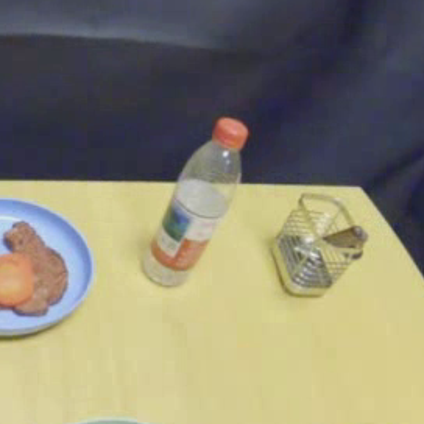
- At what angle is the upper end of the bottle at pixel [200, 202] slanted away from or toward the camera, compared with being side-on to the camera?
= 29° toward
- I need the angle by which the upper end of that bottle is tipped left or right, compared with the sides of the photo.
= 25° right
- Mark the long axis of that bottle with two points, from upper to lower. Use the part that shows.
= [233, 120] and [159, 283]
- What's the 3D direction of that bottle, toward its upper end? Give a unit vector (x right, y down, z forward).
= [0.37, -0.80, -0.47]
